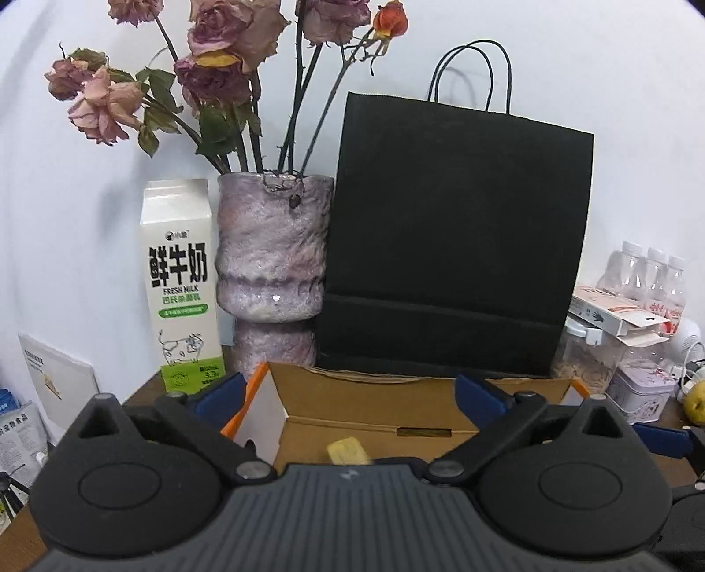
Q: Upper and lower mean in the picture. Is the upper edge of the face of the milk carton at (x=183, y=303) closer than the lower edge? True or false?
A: True.
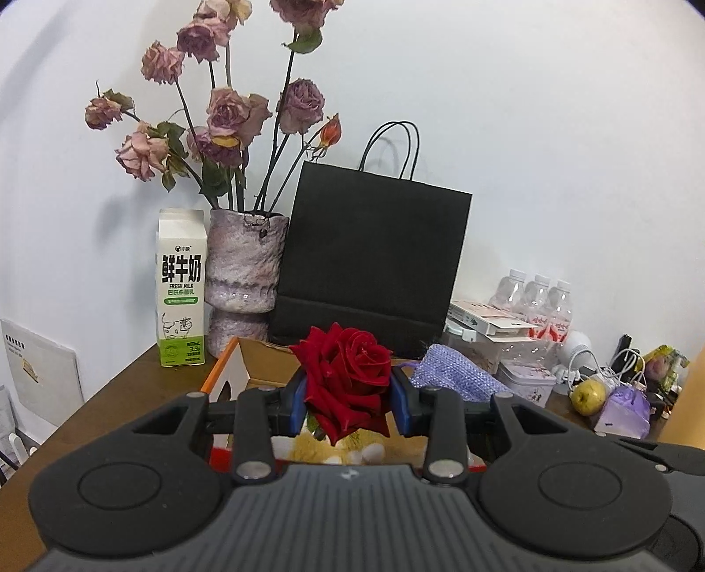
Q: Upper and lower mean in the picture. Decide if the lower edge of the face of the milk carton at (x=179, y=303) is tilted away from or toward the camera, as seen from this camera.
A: Away from the camera.
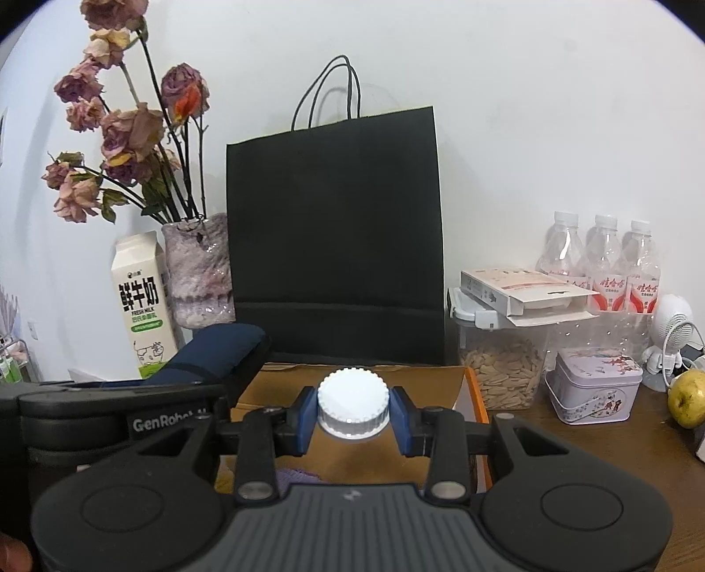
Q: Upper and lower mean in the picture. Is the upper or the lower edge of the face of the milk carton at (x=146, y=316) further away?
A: The lower edge.
